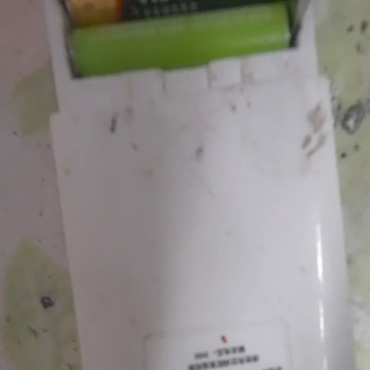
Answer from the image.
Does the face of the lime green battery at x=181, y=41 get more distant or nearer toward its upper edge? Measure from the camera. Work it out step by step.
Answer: Normal (right, down, forward): (-0.12, -0.24, -0.96)
Result: More distant.
